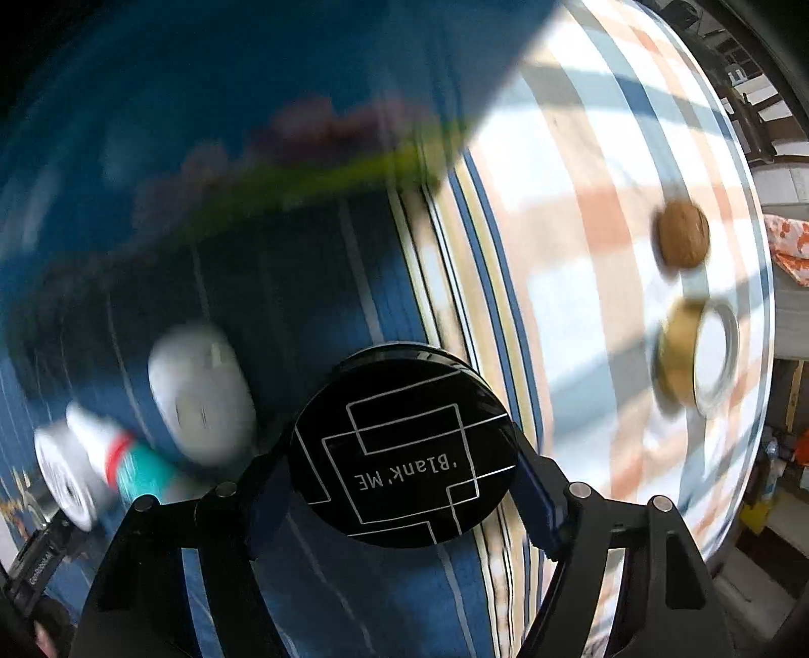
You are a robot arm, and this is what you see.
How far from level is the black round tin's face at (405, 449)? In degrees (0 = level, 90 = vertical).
2°
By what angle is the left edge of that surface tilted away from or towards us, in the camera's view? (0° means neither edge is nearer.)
Towards us by 1°
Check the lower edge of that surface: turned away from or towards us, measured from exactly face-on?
Away from us
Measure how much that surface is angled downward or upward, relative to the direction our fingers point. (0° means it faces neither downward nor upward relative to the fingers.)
Upward by 8°
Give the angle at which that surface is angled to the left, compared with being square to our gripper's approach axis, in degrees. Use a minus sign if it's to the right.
0
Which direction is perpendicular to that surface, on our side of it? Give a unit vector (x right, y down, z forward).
[0.01, 0.08, -1.00]
